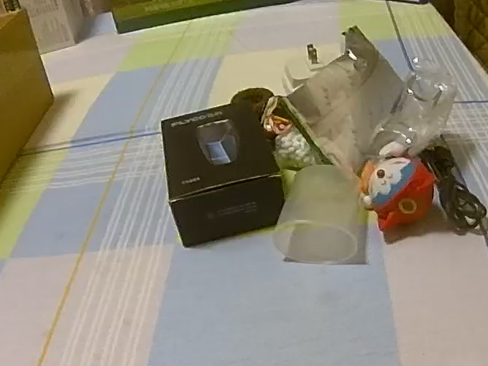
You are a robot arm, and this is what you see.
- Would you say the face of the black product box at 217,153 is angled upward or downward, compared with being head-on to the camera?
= Upward.
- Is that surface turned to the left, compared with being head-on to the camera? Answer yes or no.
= Yes.
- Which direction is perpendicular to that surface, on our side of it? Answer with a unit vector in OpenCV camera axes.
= [-0.16, -0.81, -0.56]
